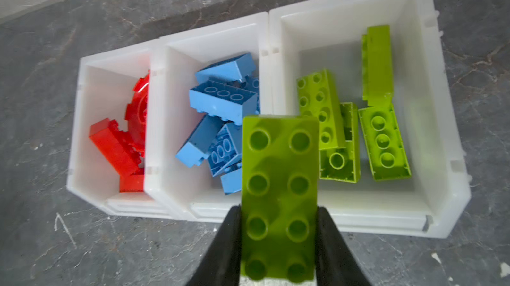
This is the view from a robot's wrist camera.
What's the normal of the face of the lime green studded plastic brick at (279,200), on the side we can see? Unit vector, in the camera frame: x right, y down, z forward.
x=-0.13, y=0.17, z=-0.98
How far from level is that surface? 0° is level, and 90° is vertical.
18°
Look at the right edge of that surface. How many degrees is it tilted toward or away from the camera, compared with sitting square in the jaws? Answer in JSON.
{"direction": "toward", "degrees": 2}
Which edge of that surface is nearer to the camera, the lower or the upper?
upper
